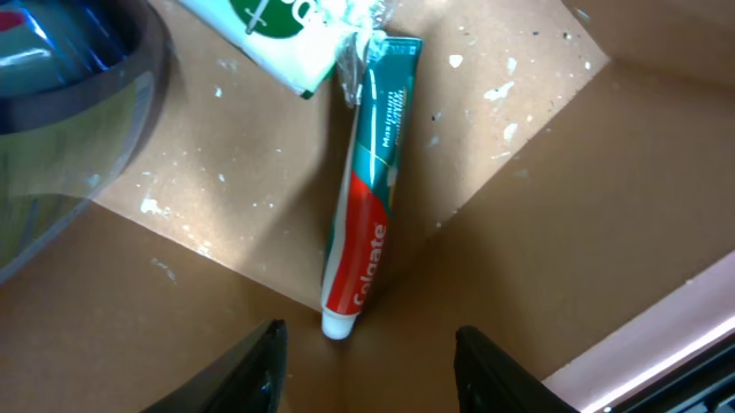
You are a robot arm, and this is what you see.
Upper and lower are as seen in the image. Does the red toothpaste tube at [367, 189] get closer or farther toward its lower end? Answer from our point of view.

farther

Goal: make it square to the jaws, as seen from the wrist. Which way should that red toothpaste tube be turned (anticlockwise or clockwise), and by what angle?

turn it 11° anticlockwise

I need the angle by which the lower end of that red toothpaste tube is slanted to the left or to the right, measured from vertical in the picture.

12° to the left

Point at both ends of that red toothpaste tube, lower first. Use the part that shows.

[335, 339] and [400, 34]

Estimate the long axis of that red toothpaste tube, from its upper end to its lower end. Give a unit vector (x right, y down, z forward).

(-0.19, 0.88, 0.44)

